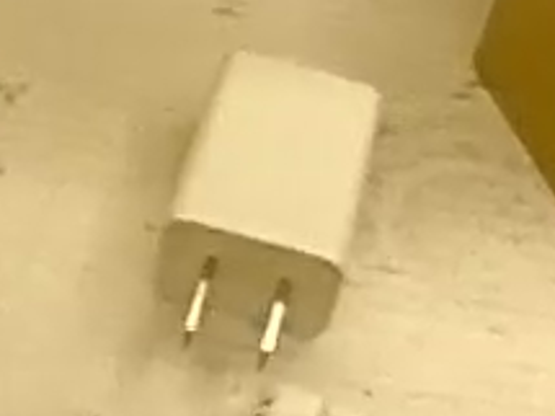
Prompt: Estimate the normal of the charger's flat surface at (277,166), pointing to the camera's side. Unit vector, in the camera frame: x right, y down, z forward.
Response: x=0.20, y=-0.62, z=-0.76

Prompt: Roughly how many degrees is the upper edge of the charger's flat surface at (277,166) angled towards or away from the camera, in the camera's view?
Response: away by 40 deg

